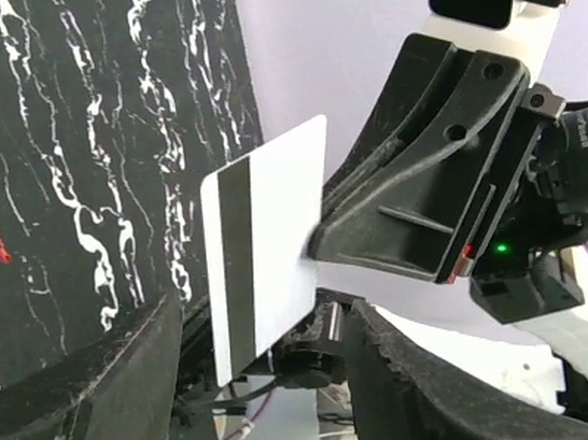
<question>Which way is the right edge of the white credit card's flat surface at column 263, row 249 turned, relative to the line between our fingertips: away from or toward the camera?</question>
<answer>Away</answer>
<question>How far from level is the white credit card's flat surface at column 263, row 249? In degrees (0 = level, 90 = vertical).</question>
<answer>29°</answer>
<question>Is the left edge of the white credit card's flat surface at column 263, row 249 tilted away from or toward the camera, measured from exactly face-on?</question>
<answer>Toward</answer>
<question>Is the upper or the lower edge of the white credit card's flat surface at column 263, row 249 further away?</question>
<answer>Lower</answer>
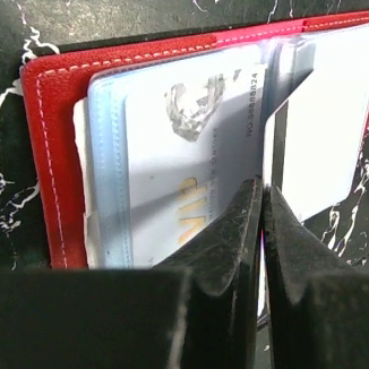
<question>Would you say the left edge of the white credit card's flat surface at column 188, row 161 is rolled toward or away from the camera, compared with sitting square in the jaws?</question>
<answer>Toward</answer>
